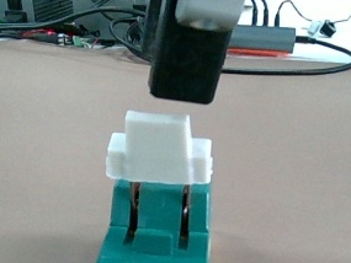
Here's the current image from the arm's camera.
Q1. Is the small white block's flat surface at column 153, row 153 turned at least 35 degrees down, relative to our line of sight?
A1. no

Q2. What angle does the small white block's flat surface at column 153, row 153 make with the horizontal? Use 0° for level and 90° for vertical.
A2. 81 degrees

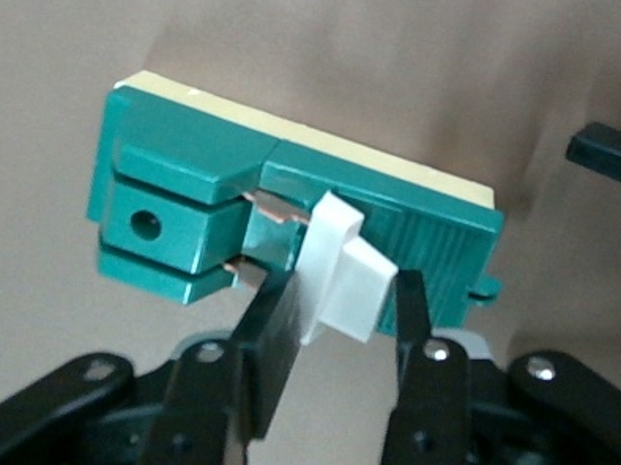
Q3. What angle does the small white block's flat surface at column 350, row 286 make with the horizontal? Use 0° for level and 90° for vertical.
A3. 3 degrees

